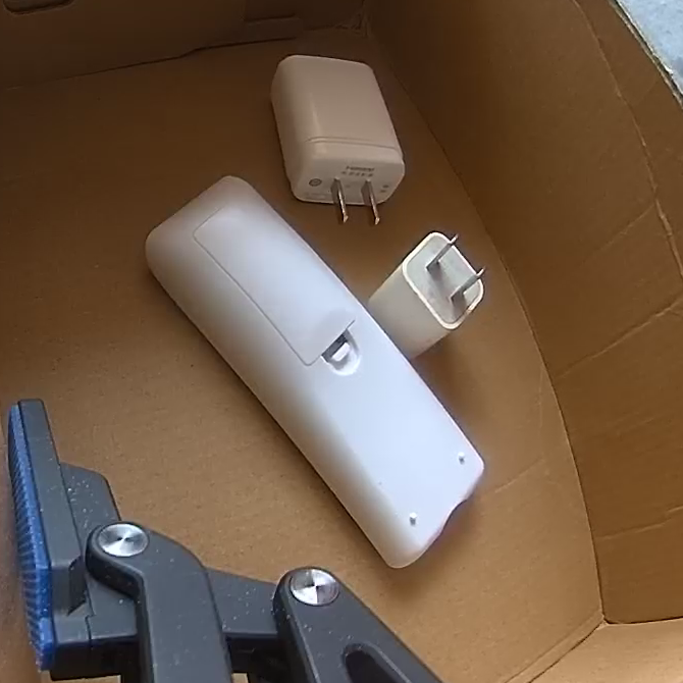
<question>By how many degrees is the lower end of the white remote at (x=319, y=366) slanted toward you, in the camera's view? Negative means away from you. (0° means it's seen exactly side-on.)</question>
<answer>-5</answer>
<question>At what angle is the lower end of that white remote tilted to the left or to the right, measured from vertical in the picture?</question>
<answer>40° to the right</answer>
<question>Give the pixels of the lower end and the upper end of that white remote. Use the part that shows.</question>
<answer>(x=447, y=533) and (x=176, y=208)</answer>
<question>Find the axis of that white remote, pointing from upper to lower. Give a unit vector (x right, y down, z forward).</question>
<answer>[0.67, 0.74, 0.08]</answer>
